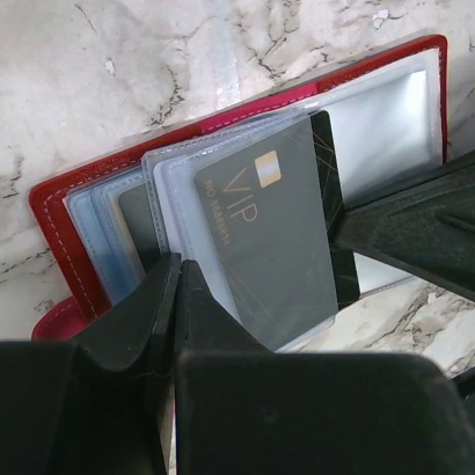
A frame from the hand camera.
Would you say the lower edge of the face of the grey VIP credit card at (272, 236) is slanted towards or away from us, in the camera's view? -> away
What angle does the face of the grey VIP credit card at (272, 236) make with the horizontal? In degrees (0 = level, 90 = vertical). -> 4 deg
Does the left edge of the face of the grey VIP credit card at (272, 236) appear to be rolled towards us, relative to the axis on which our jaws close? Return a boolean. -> true
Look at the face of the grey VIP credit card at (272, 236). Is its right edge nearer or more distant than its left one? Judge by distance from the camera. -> more distant
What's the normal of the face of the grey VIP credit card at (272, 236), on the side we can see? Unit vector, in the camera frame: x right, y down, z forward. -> [0.45, 0.35, -0.82]
